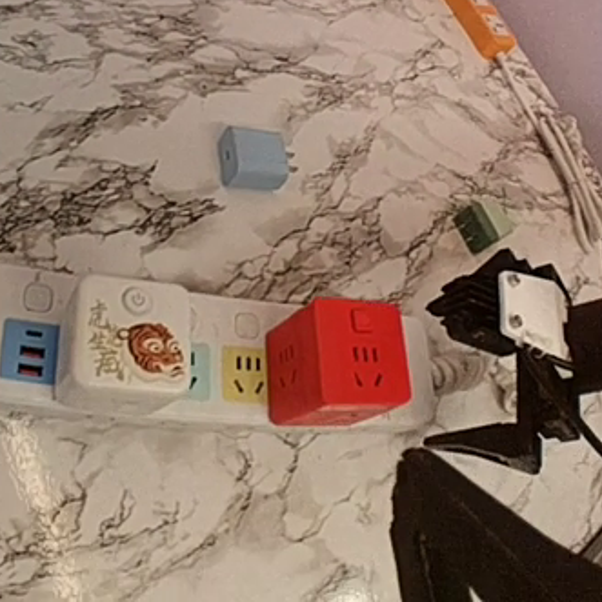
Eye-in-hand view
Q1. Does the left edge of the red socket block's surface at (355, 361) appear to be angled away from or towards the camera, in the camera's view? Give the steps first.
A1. Normal (right, down, forward): (0.47, -0.34, -0.81)
Result: towards

